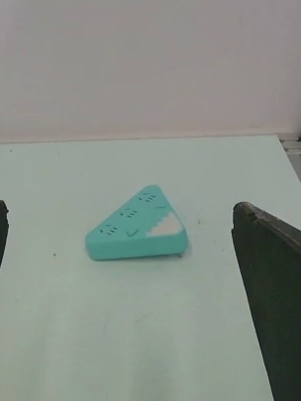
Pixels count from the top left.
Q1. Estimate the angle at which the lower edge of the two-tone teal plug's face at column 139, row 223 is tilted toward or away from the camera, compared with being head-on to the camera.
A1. toward by 53 degrees

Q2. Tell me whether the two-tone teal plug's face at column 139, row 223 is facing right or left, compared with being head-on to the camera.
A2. left

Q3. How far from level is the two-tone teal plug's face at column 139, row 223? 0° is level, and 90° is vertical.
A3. 11 degrees

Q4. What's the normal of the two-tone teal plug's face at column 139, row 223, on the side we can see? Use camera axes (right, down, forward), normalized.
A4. x=-0.17, y=-0.82, z=-0.54

